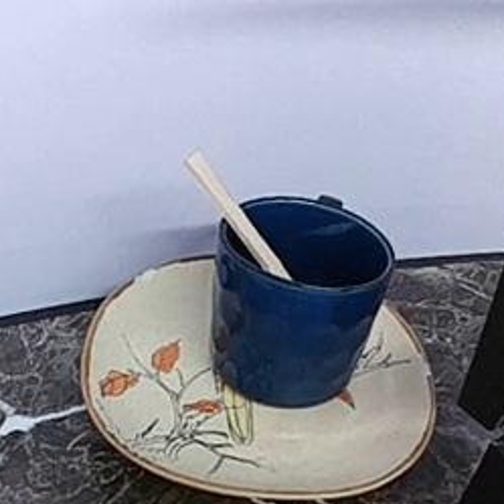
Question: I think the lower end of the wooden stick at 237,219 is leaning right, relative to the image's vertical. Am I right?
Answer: Yes

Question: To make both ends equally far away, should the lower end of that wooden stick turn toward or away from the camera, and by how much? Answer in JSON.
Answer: {"turn": "toward", "degrees": 11}

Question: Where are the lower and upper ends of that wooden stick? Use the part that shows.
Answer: 284,284 and 189,156

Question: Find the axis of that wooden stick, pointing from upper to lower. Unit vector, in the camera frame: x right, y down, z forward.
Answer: (0.57, 0.79, 0.24)

